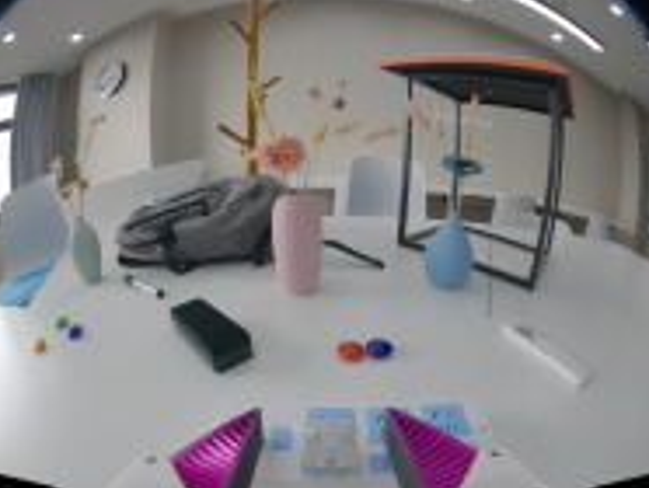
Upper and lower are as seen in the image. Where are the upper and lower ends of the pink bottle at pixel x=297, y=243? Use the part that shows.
x=294, y=193 and x=300, y=294

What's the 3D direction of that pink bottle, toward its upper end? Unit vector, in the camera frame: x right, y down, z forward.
[-0.03, -0.96, -0.27]

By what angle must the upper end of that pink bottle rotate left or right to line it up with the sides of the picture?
turn it right by 3 deg

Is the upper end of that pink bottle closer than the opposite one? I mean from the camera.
yep

